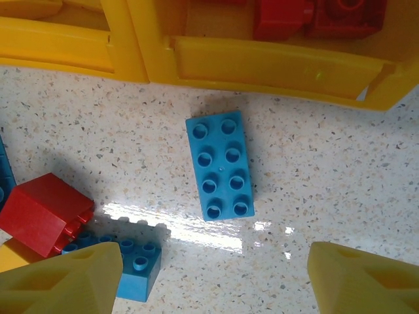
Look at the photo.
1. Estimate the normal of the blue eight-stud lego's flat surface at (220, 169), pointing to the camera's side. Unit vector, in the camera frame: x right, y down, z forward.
[-0.08, 0.19, -0.98]
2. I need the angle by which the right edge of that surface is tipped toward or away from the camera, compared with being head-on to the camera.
Toward by 2°
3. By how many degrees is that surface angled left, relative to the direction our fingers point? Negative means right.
4
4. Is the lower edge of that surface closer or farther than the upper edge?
Farther
